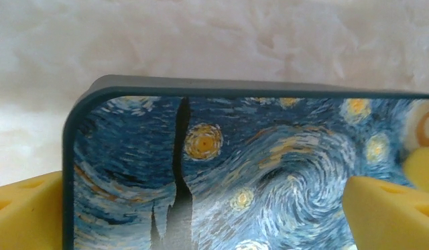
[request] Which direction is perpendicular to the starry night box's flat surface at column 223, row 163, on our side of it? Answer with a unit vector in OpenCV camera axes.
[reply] [0.39, 0.25, -0.89]
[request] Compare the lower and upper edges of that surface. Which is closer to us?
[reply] upper
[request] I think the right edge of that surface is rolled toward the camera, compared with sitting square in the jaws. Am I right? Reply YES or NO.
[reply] NO
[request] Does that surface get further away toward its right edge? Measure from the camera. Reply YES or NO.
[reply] YES
